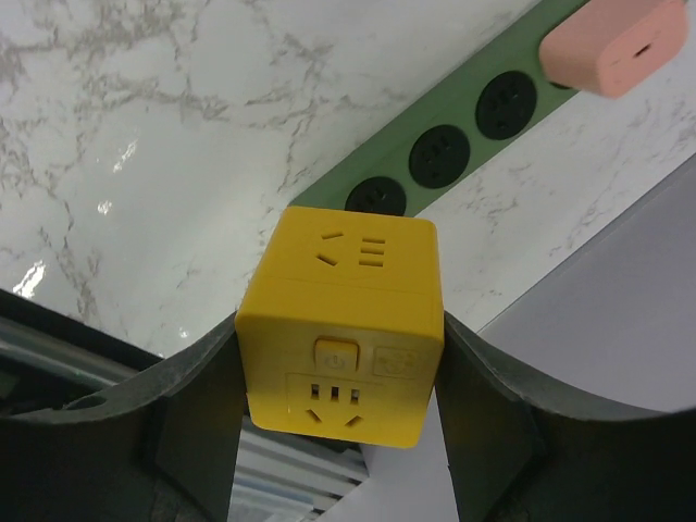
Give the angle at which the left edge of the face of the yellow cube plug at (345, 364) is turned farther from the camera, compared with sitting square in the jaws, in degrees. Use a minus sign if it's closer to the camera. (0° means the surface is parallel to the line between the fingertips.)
6
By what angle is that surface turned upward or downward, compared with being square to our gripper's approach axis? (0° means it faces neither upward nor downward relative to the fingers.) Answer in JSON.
{"direction": "up", "degrees": 15}
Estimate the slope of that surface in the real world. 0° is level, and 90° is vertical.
21 deg
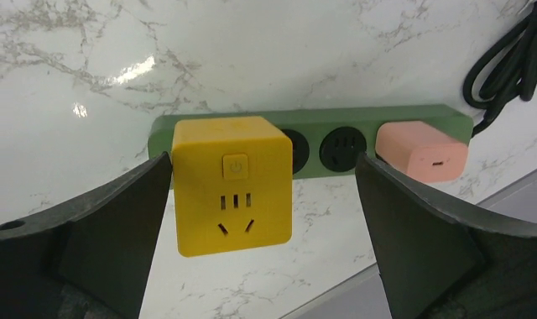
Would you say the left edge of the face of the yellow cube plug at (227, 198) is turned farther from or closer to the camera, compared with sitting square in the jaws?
closer
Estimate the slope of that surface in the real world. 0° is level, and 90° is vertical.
10 deg
